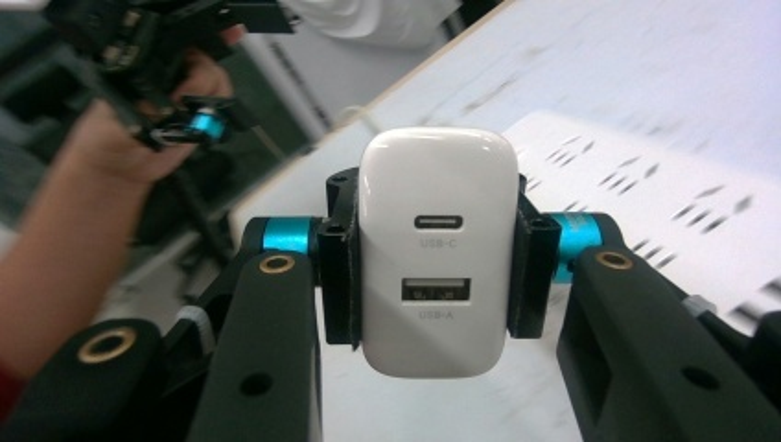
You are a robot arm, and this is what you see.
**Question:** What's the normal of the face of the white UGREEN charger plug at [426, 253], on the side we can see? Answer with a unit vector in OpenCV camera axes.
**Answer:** (-0.08, 0.18, -0.98)

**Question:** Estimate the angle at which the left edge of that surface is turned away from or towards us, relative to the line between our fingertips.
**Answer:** 5° away.

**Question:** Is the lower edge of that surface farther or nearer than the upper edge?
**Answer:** Farther.

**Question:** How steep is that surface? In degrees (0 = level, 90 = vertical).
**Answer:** 65°.

